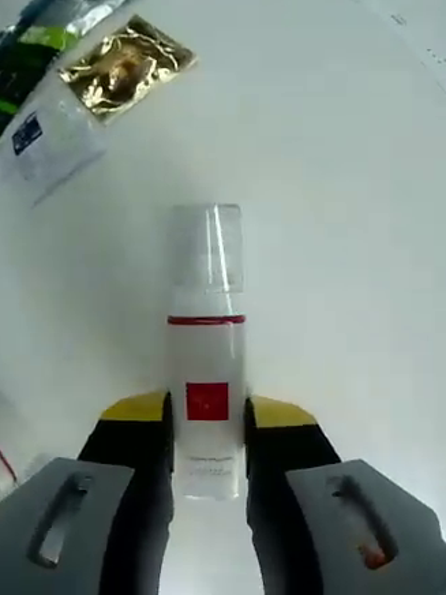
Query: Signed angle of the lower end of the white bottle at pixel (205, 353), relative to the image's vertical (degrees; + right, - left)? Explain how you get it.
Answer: Ends: lower (207, 499); upper (204, 205)
Result: 1
